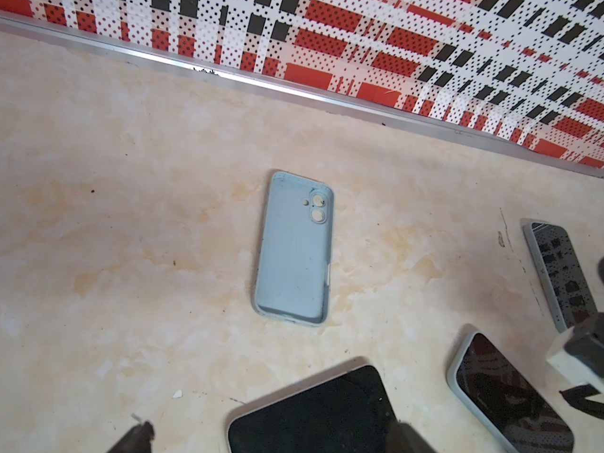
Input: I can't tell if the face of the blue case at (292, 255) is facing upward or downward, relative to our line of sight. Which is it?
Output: Upward.
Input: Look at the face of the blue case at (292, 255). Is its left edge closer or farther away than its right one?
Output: Closer.
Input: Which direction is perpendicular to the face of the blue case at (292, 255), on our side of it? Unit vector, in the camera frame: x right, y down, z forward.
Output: [0.38, -0.45, -0.81]
